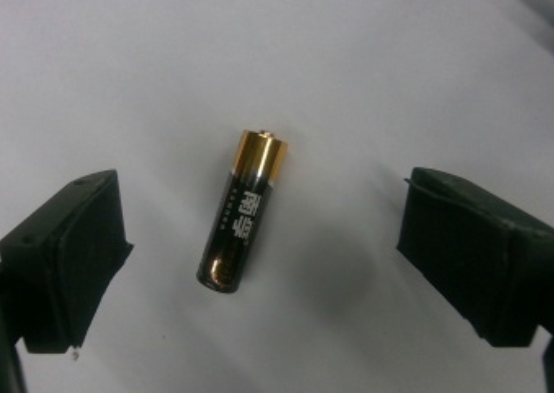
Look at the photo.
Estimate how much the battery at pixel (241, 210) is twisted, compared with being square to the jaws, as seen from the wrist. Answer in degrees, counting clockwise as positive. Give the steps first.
Ends: upper (269, 132); lower (213, 289)
Axis, lower to upper (right, down, forward): x=0.34, y=-0.94, z=-0.06
Fingers: x=-0.11, y=-0.31, z=0.94
Result: 19
